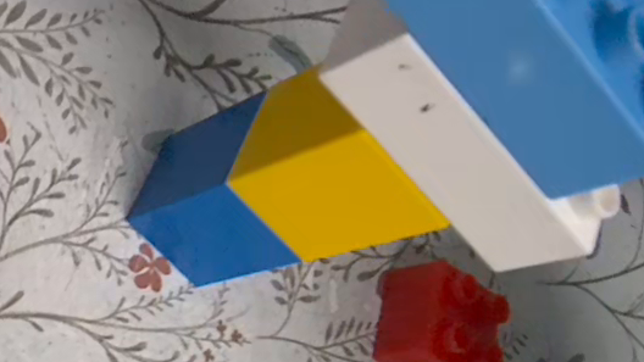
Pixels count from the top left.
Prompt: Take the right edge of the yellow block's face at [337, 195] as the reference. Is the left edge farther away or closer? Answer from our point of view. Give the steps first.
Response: Normal (right, down, forward): (-0.30, 0.72, -0.63)
Result: farther away

